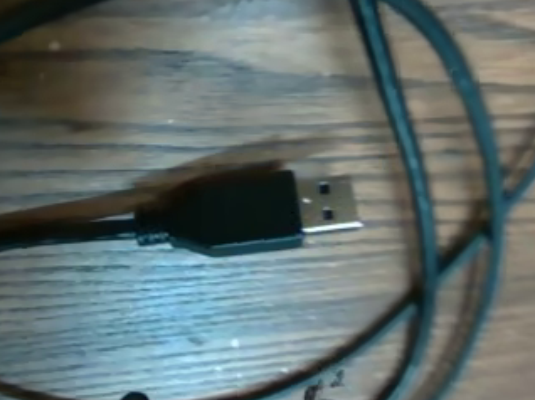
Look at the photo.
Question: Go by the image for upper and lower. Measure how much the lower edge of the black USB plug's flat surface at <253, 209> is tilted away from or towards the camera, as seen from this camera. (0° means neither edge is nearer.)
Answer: Towards by 22°

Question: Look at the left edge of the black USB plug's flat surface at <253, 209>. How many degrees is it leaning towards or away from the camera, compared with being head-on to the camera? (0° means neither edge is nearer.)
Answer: Away by 3°

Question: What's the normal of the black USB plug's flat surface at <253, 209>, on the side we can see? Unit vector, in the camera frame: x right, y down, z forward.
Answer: [-0.03, -0.39, -0.92]

